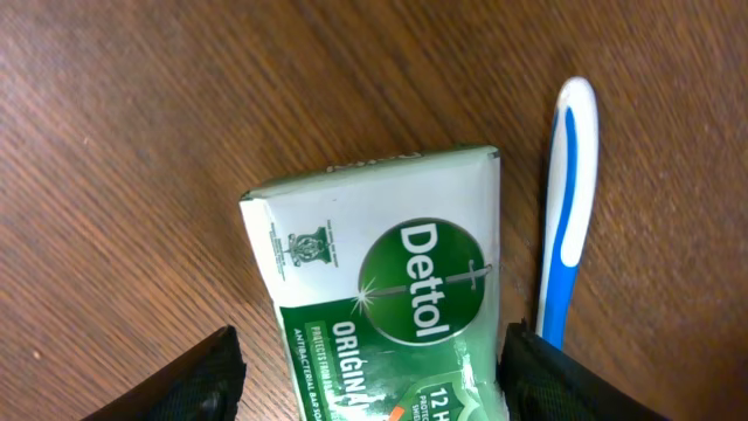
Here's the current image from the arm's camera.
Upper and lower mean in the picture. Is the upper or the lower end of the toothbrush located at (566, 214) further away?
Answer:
Lower
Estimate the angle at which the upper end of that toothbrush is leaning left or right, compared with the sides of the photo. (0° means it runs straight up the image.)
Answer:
7 degrees right
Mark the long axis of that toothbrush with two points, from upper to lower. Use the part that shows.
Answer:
(583, 77) and (549, 346)
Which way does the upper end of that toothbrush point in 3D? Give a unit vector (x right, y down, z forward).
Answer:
[0.00, -0.97, -0.23]
